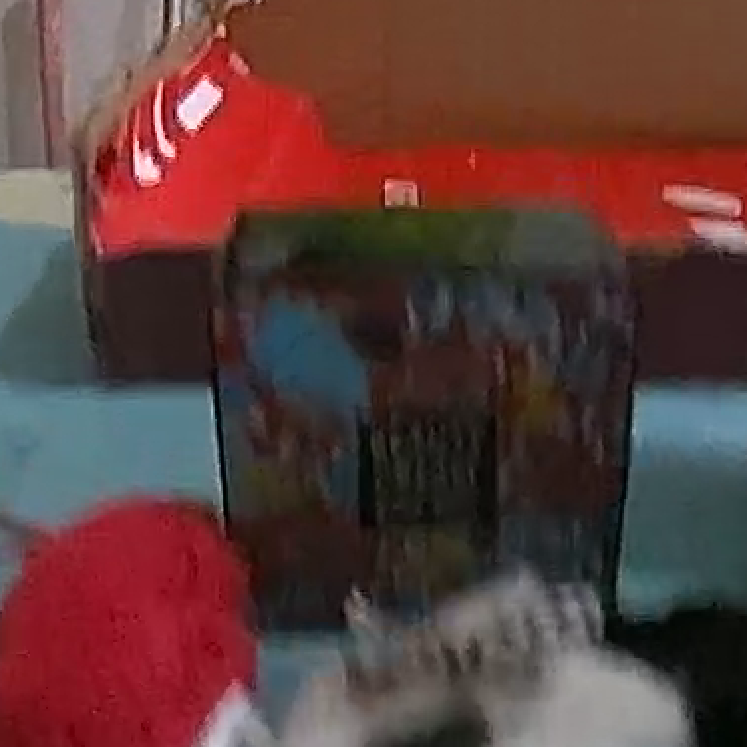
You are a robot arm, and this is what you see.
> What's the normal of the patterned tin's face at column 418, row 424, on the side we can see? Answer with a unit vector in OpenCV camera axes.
[0.04, 0.40, -0.92]
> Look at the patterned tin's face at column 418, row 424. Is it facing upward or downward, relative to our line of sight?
Down
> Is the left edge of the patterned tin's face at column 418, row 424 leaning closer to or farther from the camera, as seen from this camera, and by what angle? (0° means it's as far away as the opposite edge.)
Closer by 5 degrees
